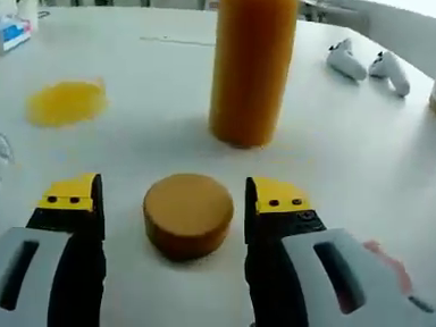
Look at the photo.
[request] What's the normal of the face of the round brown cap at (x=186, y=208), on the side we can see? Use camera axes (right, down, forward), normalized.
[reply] (0.10, -0.74, -0.67)
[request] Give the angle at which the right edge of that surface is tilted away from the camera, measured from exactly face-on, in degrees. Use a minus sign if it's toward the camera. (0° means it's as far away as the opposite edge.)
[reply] 3
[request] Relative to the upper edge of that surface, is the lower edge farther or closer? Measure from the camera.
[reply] closer
